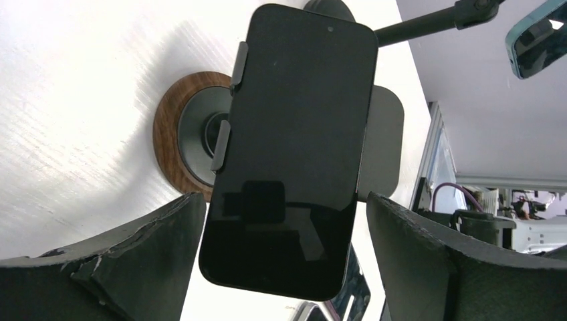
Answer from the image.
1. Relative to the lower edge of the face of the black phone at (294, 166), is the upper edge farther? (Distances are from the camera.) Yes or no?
Yes.
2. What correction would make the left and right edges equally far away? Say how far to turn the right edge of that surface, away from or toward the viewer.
Turn it toward the viewer by 7 deg.
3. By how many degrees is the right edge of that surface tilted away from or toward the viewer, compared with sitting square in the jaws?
Away by 6 deg.
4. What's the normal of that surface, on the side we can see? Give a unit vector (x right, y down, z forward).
(0.09, -0.18, -0.98)
